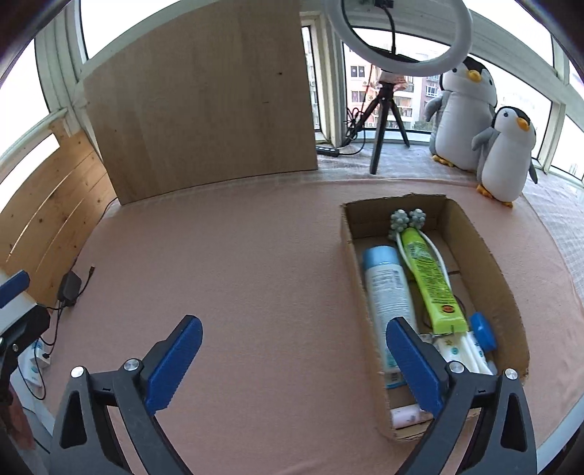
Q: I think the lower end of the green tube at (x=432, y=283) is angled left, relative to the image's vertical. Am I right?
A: no
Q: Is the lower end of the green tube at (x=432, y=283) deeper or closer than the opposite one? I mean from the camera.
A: closer
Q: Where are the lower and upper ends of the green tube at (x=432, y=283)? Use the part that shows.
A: (x=453, y=338) and (x=405, y=229)
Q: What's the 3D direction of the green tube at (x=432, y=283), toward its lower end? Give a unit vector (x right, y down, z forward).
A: x=-0.08, y=0.58, z=-0.81
